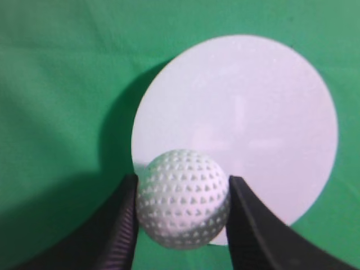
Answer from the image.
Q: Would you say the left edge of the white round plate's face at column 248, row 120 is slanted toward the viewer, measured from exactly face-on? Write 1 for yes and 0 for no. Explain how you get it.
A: Normal (right, down, forward): x=0.08, y=0.17, z=-0.98
Result: 1
